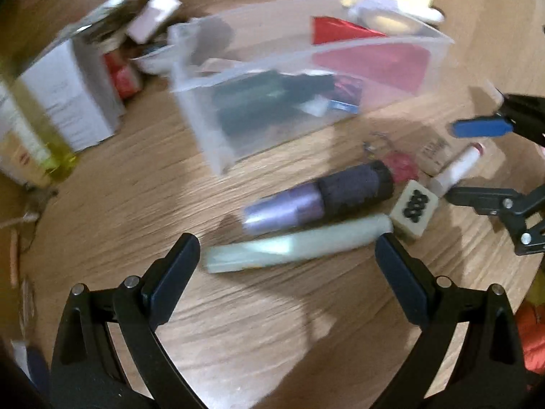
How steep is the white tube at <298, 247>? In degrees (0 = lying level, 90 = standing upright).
2°
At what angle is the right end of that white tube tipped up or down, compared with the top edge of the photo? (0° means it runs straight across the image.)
up by 12°
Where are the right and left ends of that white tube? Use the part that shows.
<391, 223> and <202, 262>
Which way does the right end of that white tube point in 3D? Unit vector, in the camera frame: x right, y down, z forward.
(0.98, -0.19, -0.06)
